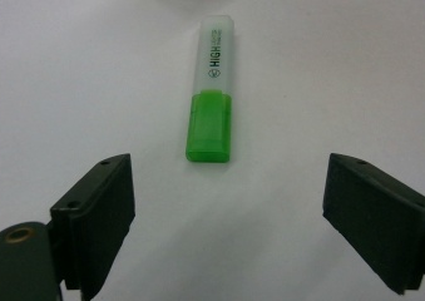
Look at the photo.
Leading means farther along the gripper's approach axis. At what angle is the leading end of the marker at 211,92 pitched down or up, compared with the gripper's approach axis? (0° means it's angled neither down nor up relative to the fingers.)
42 degrees up.
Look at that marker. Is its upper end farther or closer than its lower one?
Farther.
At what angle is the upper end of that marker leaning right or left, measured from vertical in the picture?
3 degrees right.
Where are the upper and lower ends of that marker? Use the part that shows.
216,15 and 207,162
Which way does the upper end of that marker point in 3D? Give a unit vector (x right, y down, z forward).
[0.04, -0.86, 0.51]
